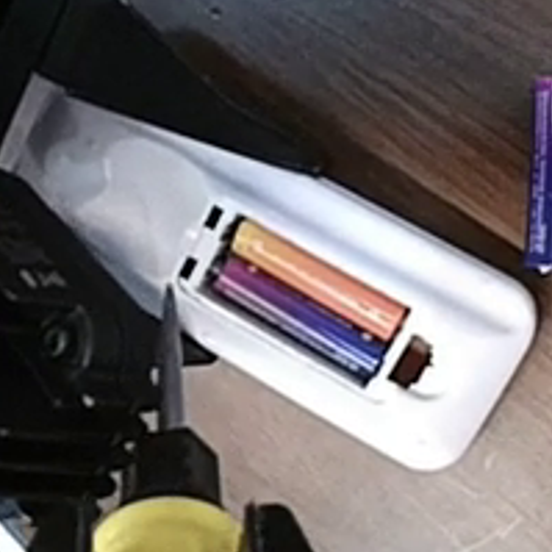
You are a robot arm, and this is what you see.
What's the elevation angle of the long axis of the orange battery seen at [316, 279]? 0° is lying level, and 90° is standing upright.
13 deg
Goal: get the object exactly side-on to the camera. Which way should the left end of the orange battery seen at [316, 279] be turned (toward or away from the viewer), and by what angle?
turn it toward the viewer by 2 deg
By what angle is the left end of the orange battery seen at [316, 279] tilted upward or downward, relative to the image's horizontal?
up by 30 deg
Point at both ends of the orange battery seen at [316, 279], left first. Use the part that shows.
[234, 231] and [399, 327]
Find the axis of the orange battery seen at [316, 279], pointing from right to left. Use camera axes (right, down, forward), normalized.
x=-0.86, y=-0.51, z=0.08
